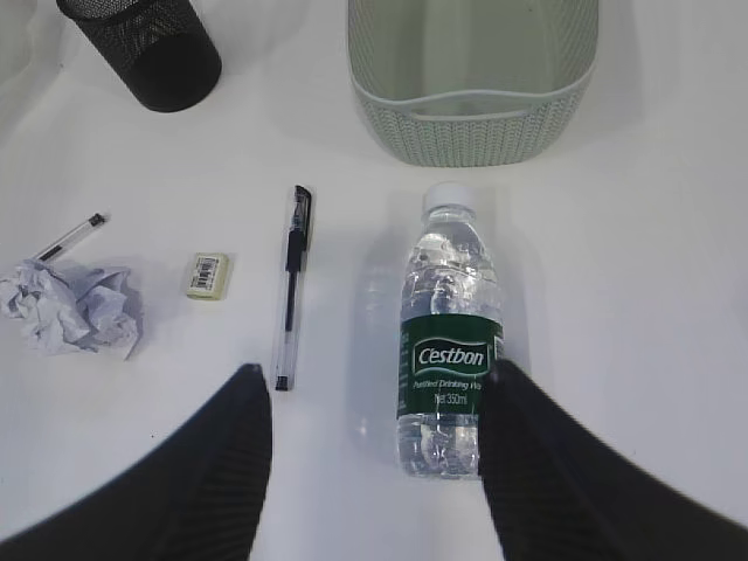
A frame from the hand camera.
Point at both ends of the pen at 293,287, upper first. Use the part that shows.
303,186 and 283,390
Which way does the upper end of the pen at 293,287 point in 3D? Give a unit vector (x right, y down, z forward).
(0.05, -0.96, 0.28)
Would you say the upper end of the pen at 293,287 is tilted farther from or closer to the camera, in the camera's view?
farther from the camera
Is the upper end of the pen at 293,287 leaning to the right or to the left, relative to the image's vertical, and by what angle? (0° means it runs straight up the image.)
to the right by 6 degrees
